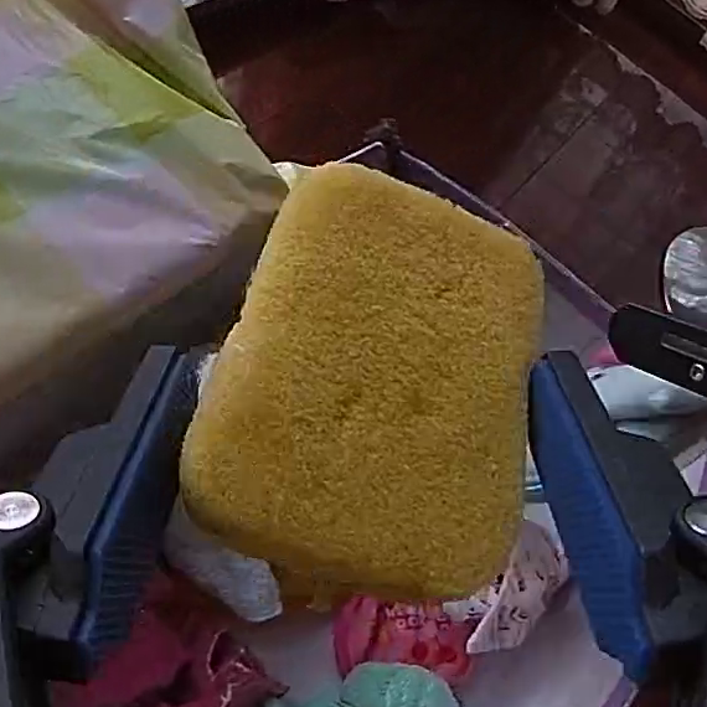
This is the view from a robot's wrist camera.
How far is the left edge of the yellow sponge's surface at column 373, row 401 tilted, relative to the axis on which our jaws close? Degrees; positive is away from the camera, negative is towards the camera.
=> -17
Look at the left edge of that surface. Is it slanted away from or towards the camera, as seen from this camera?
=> towards the camera
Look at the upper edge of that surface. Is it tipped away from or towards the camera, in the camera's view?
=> away from the camera
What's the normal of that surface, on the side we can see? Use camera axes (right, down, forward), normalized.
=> [0.31, -0.29, -0.91]
